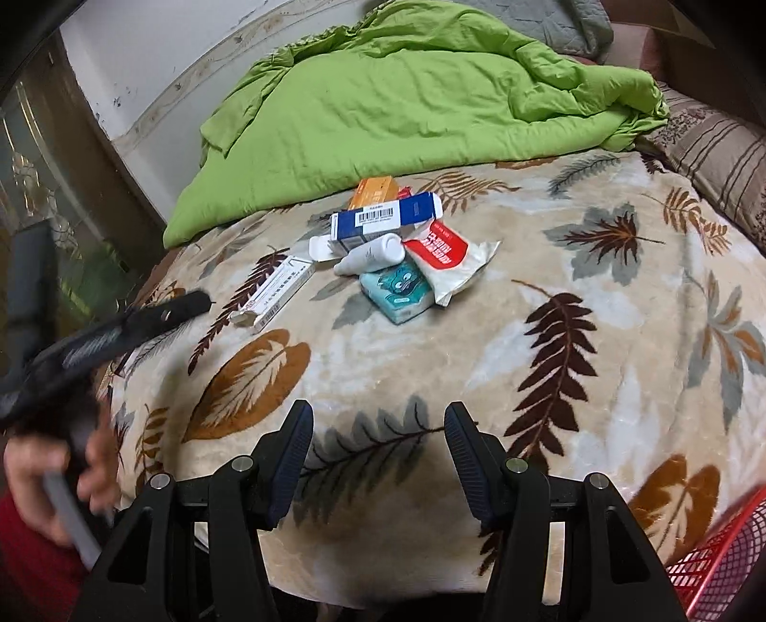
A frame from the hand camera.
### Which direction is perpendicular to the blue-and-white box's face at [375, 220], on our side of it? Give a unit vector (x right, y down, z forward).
[-0.34, -0.24, -0.91]

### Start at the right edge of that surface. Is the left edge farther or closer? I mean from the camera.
farther

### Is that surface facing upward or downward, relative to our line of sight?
upward

